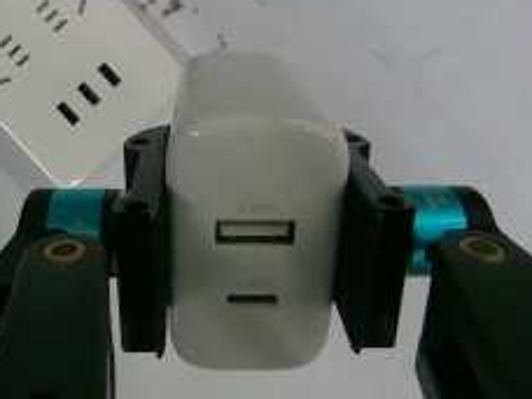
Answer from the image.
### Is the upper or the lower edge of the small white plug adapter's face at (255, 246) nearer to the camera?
upper

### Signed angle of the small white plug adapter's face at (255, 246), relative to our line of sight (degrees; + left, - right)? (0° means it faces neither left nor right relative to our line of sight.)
-8

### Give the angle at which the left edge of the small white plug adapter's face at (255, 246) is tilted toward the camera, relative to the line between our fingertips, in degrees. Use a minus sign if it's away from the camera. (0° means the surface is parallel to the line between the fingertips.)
0

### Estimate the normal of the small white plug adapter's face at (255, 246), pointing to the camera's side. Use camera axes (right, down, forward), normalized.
(0.15, 0.41, -0.90)

